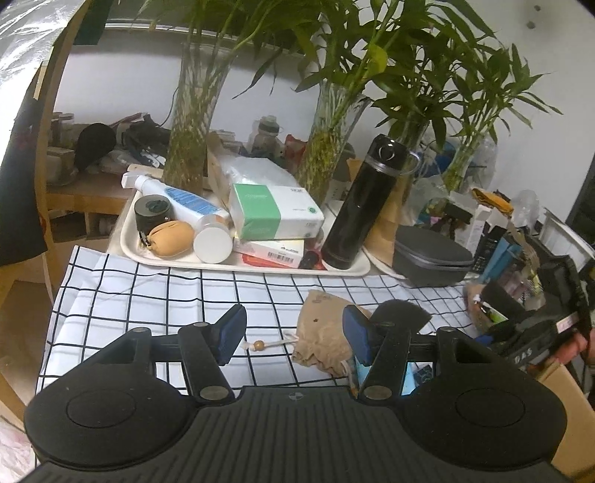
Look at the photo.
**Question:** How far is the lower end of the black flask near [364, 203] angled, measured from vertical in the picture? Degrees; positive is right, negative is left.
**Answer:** -27

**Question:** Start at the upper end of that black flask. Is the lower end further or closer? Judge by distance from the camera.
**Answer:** further

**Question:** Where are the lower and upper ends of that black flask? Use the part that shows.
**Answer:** [331, 266] and [395, 140]

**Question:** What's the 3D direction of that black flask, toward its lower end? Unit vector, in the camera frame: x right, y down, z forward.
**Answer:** [-0.34, 0.80, 0.49]

